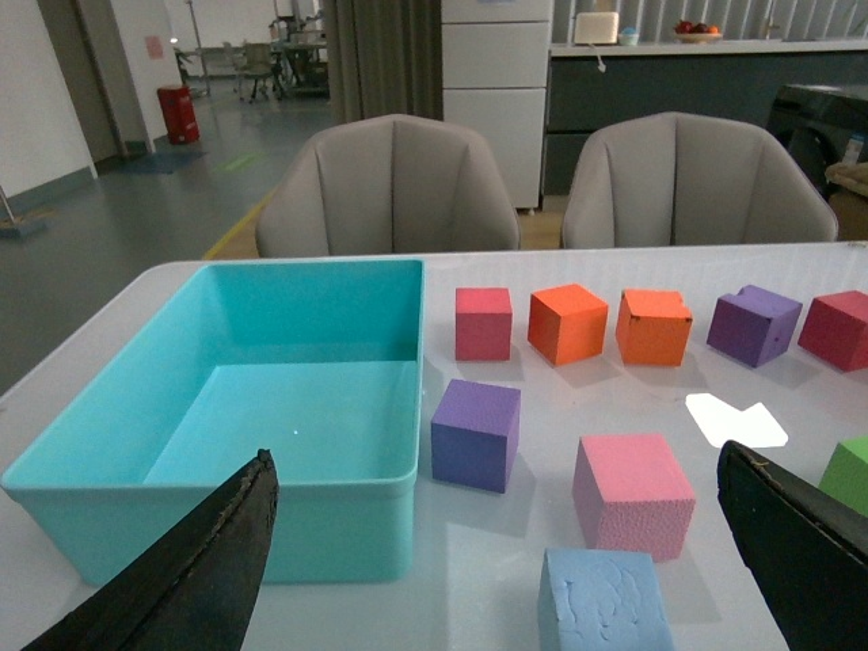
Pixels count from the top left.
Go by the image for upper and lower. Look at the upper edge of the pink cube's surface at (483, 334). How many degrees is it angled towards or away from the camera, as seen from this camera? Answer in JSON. {"direction": "towards", "degrees": 34}
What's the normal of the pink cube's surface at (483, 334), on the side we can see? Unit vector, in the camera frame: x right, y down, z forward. x=0.00, y=0.54, z=-0.84
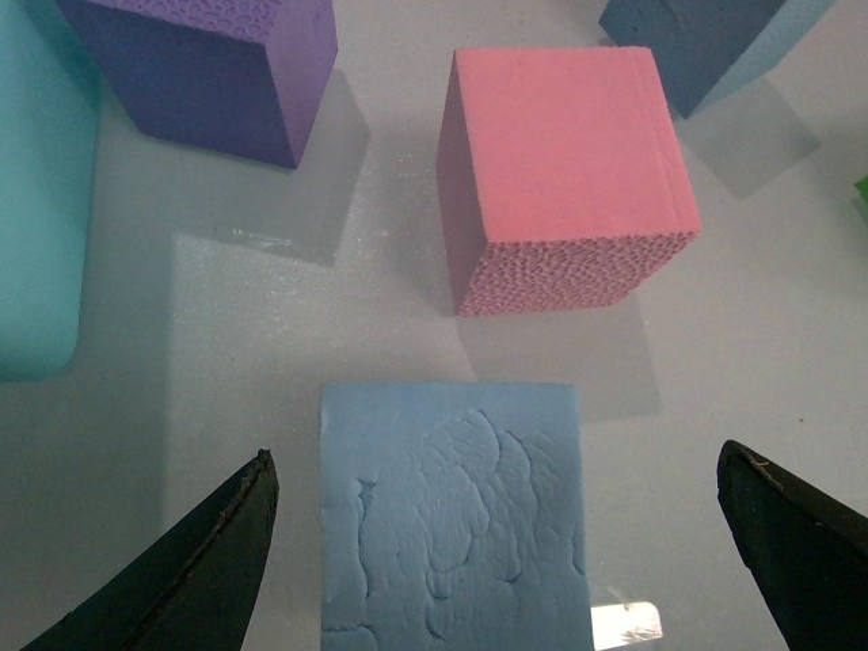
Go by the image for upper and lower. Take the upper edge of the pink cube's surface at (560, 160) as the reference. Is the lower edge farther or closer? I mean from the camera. closer
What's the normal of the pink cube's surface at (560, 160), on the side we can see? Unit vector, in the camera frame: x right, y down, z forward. x=0.08, y=-0.30, z=-0.95
